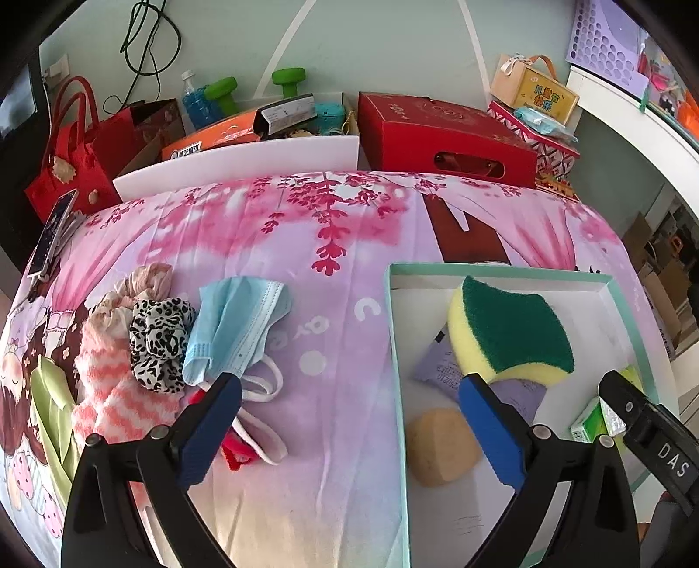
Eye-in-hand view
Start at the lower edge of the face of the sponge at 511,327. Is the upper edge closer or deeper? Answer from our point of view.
Deeper
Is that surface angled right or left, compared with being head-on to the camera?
Right
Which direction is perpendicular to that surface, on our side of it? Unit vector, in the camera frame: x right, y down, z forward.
x=0.17, y=-0.66, z=-0.74
